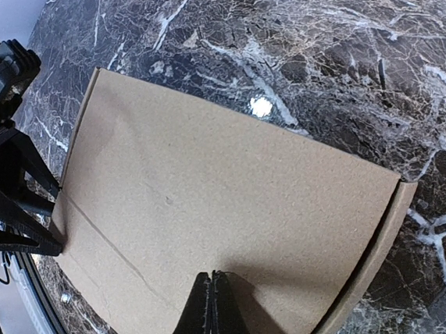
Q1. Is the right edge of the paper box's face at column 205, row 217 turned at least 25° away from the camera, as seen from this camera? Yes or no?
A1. No.

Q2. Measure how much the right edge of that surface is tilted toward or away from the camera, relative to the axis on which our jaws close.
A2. Toward the camera by 33°.

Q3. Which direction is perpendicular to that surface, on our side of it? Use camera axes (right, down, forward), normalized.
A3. (-0.51, -0.06, -0.86)

